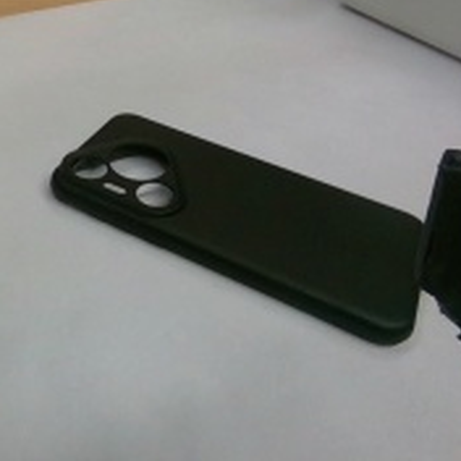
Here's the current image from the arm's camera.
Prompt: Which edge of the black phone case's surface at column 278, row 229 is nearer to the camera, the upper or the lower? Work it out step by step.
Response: Normal (right, down, forward): x=0.20, y=-0.71, z=-0.68
Result: Lower

